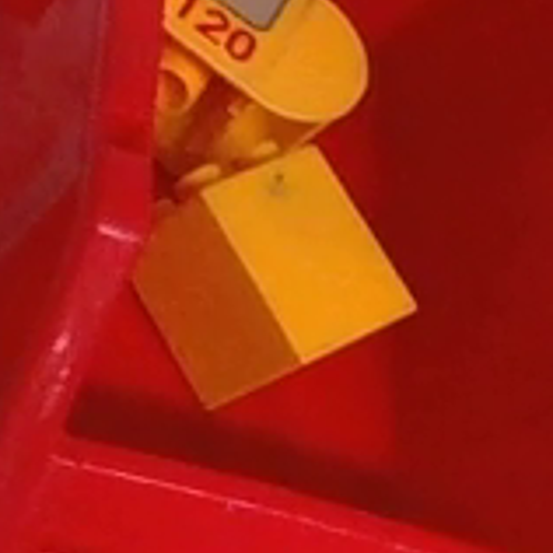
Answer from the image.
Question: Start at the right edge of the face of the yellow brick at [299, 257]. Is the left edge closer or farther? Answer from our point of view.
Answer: Closer

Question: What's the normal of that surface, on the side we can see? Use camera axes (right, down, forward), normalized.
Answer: (0.57, -0.37, -0.73)

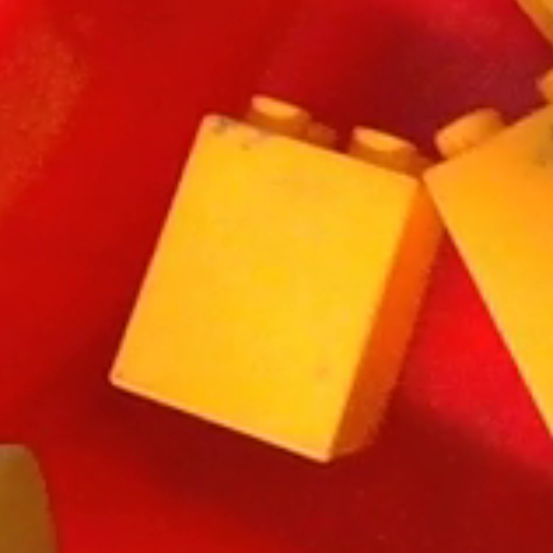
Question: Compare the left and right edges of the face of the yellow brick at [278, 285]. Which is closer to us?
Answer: Right

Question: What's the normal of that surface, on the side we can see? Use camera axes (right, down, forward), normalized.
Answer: (-0.27, -0.06, -0.96)

